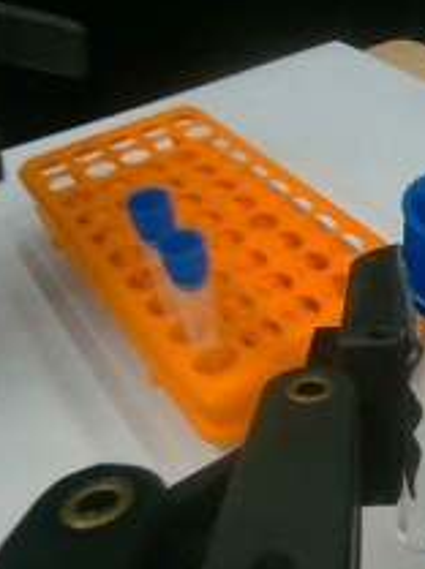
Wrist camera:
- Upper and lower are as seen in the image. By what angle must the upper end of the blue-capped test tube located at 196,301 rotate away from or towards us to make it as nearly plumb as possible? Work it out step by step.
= Ends: upper 177,229; lower 214,372
Axis, lower to upper (right, down, forward): [-0.15, -0.66, -0.73]
Up: [-0.20, -0.72, -0.66]
Result: turn it away from us by 6°
